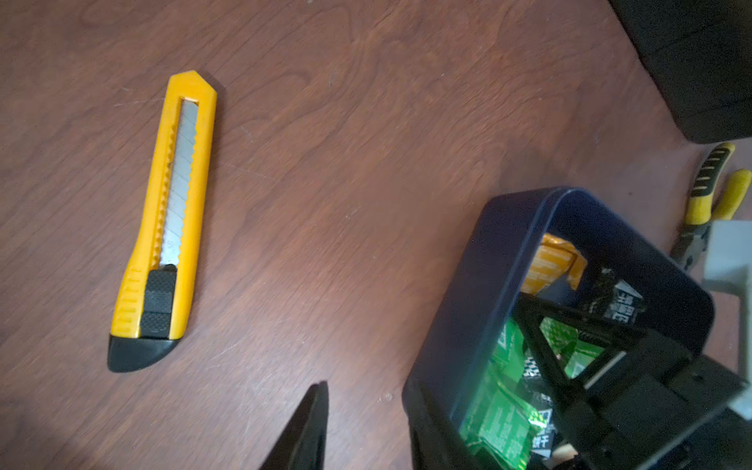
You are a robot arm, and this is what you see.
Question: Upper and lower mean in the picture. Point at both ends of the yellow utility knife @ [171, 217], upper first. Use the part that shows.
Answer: [197, 72] and [144, 370]

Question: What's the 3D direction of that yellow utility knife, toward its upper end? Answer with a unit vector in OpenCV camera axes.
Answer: x=0.17, y=-0.98, z=0.04

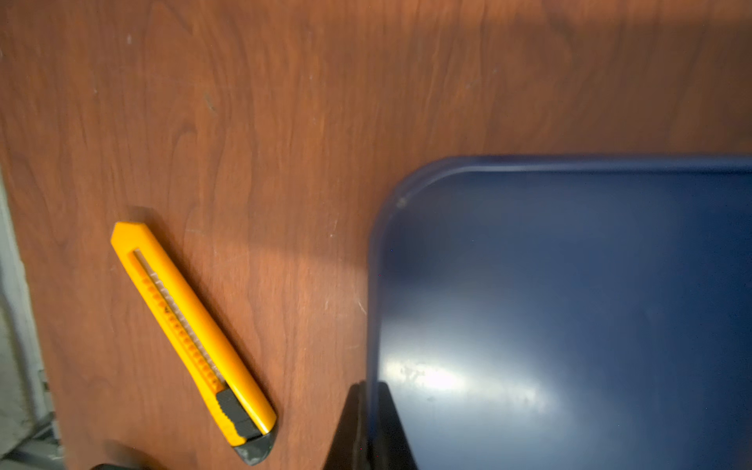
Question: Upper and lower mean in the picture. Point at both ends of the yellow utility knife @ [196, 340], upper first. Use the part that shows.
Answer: [121, 221] and [269, 453]

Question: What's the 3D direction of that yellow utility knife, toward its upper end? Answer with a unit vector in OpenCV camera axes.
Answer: x=-0.45, y=-0.88, z=-0.15

